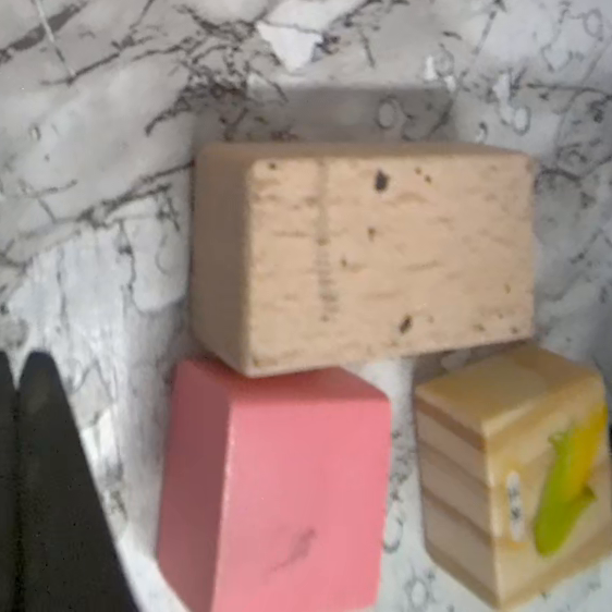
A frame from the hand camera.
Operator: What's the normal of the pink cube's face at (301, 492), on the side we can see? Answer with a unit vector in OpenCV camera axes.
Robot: x=0.65, y=0.29, z=-0.71
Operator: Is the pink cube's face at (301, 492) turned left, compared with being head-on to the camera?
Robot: no
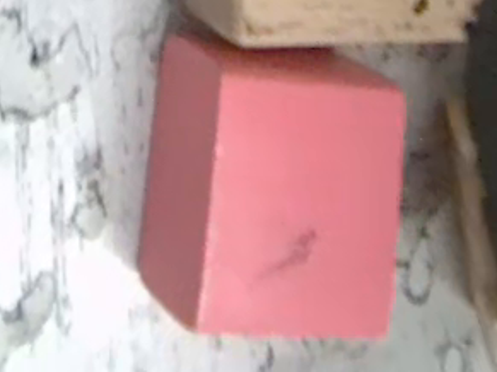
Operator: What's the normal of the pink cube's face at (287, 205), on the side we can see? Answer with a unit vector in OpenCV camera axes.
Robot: x=0.55, y=0.35, z=-0.75
